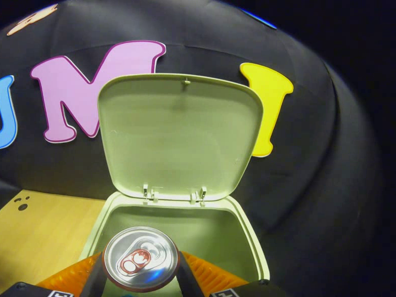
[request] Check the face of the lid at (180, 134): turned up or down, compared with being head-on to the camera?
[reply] down
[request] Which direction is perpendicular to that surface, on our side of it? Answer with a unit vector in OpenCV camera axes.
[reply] (0.14, 0.46, -0.88)
